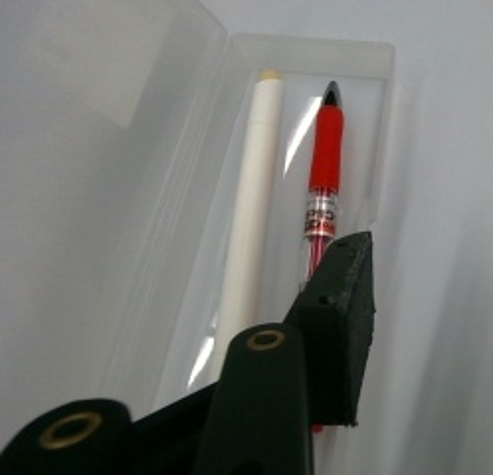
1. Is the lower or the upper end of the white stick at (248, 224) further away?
Upper
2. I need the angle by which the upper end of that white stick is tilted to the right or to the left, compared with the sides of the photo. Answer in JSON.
{"direction": "right", "degrees": 8}
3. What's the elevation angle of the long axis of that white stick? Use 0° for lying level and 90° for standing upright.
1°
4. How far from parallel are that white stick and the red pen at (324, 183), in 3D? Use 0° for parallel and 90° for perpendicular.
1°
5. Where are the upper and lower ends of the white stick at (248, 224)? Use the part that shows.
(271, 70) and (226, 381)
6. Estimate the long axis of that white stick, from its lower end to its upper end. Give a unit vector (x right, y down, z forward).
x=0.13, y=-0.93, z=0.35
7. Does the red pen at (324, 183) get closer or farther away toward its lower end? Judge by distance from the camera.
Closer
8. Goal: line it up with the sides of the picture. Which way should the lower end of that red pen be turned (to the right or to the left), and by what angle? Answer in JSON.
{"turn": "right", "degrees": 6}
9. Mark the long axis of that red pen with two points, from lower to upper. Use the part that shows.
(314, 280) and (334, 82)
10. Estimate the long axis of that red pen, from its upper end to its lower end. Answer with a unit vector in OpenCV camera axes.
x=-0.14, y=0.93, z=-0.34
